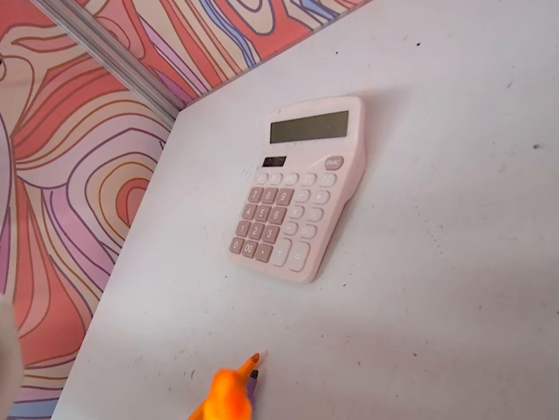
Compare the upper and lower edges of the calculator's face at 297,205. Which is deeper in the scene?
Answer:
Upper
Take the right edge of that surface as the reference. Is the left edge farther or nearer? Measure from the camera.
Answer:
Farther
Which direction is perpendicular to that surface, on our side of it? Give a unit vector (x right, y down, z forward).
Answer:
(-0.67, -0.40, -0.63)
